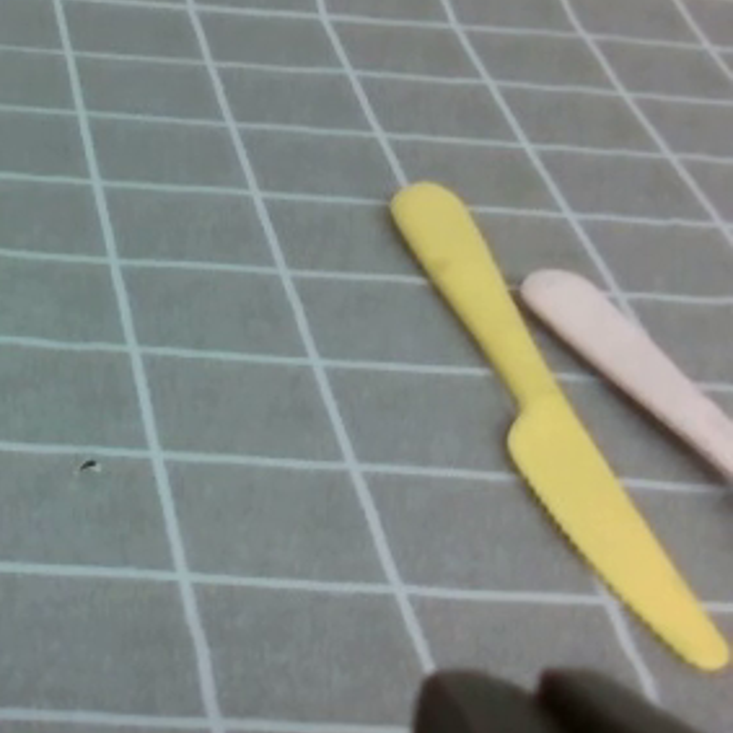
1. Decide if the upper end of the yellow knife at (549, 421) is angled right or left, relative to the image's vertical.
left
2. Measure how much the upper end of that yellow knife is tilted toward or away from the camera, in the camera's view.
33 degrees away from the camera
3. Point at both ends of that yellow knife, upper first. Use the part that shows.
(416, 182) and (691, 679)
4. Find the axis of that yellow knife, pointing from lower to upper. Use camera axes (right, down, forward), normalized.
[-0.33, -0.74, 0.58]
